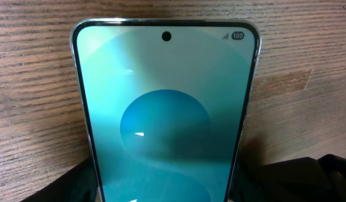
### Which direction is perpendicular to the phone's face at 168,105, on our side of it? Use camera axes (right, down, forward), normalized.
(0.08, 0.39, -0.92)

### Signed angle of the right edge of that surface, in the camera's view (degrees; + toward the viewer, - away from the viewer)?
-4

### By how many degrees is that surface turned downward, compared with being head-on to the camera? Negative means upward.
24

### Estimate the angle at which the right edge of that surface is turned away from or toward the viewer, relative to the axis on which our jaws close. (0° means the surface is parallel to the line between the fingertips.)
away from the viewer by 3 degrees

